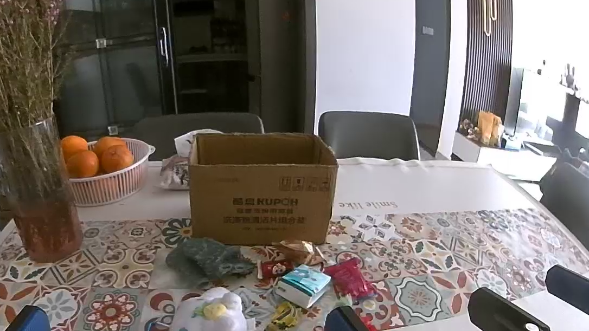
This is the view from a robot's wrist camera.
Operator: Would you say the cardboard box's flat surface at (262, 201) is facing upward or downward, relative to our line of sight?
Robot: down
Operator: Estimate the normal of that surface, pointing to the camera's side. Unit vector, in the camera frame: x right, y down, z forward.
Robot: [0.16, 0.43, -0.89]
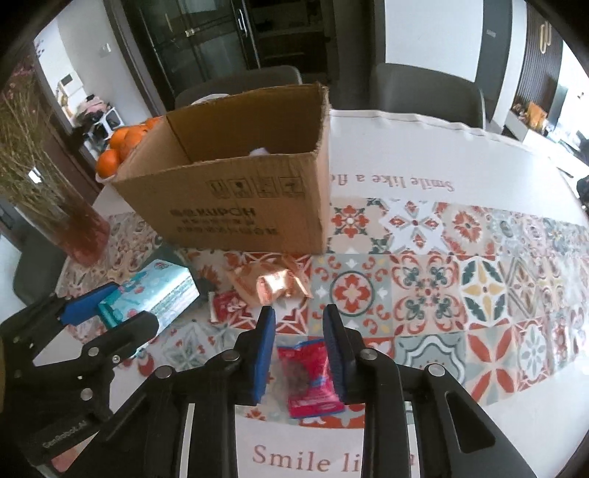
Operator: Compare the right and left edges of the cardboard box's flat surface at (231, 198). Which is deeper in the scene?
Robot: left
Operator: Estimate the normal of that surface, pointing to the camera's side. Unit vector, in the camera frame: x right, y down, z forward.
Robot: [-0.14, 0.86, -0.49]
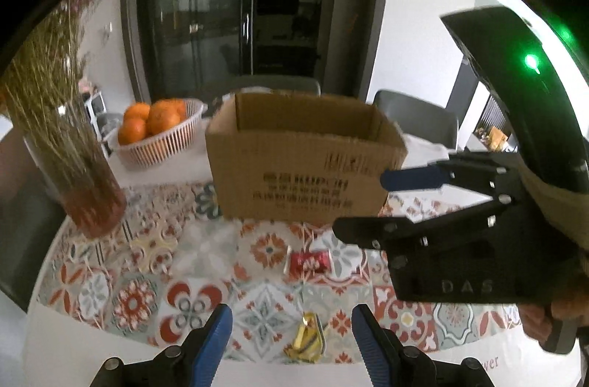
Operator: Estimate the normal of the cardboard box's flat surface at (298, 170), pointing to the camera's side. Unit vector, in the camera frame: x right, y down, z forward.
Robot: [-0.06, 0.70, -0.71]
